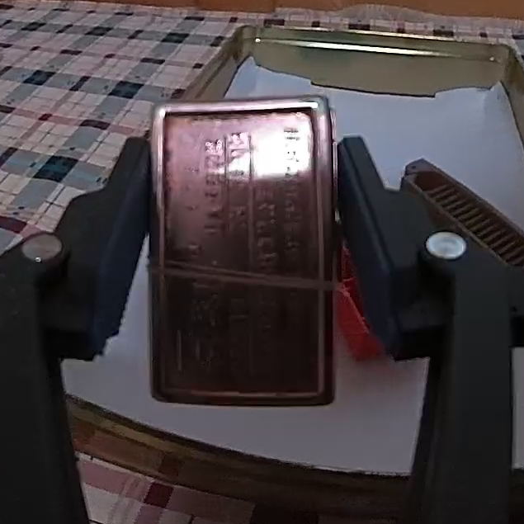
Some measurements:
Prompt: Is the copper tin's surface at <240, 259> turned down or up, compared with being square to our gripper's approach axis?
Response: Up

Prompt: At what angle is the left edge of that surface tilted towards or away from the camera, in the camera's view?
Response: Away by 5 degrees

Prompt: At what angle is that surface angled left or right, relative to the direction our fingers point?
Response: Left by 8 degrees

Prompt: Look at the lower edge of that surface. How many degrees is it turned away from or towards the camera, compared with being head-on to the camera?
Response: Away by 1 degree

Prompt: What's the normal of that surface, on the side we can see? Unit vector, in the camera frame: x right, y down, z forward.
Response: x=-0.05, y=0.03, z=-1.00

